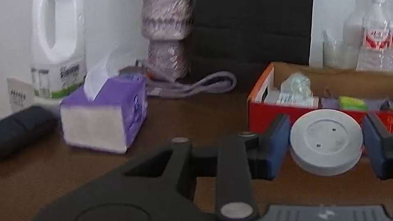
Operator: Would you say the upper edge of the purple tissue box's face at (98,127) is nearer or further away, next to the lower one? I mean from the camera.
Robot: Nearer
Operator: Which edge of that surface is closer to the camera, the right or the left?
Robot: The right edge
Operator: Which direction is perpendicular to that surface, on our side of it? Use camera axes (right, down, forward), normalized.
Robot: (-0.08, 0.38, -0.92)
